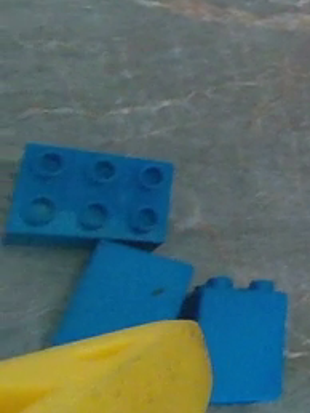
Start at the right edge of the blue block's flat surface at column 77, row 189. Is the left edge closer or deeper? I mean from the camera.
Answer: closer
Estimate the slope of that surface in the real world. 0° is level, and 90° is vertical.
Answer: 3 degrees
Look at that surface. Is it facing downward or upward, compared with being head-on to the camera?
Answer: up
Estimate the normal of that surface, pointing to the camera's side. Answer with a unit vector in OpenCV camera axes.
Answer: x=0.23, y=-0.21, z=-0.95
